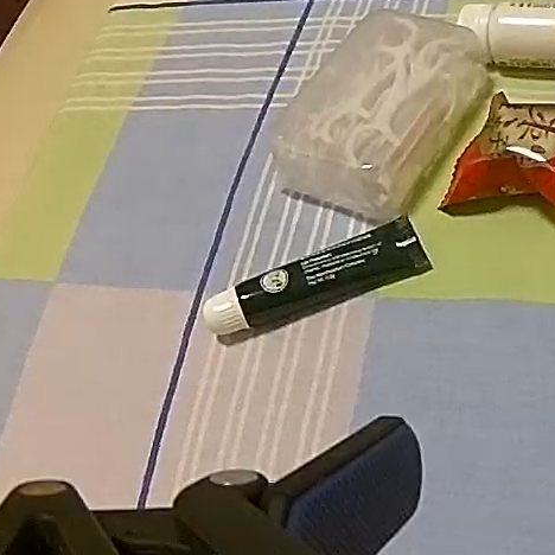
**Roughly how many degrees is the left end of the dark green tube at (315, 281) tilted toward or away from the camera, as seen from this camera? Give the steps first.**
Ends: left (209, 324); right (422, 239)
Axis, right to left (right, down, forward): [-0.93, 0.36, 0.01]
Result: 2 degrees toward the camera

